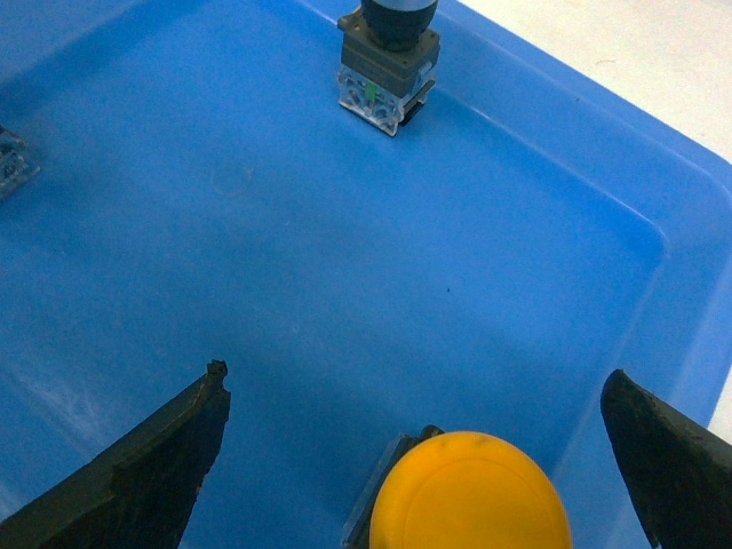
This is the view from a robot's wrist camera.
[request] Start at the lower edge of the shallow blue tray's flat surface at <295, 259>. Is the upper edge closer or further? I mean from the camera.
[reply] Further.
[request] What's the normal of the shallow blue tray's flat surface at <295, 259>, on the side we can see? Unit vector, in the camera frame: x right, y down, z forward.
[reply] x=0.09, y=-0.42, z=-0.90
